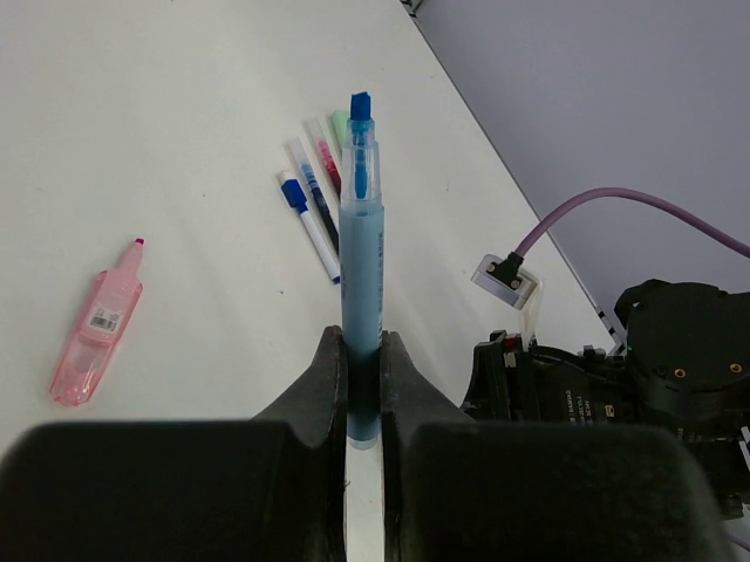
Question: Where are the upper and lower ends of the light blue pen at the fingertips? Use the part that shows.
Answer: (361, 93) and (362, 447)

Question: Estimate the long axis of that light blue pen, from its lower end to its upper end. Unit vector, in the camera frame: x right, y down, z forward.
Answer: [0.01, -0.91, -0.41]

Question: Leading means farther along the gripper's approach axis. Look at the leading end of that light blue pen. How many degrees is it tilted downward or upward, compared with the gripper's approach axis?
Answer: 65° up.

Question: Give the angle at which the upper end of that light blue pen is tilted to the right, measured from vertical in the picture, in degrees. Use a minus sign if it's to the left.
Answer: 0

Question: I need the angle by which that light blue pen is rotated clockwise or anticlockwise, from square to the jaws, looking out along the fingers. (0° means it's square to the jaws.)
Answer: 0°.

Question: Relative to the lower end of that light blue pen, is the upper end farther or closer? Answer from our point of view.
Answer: Closer.

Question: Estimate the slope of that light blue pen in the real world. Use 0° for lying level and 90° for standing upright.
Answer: 43°.

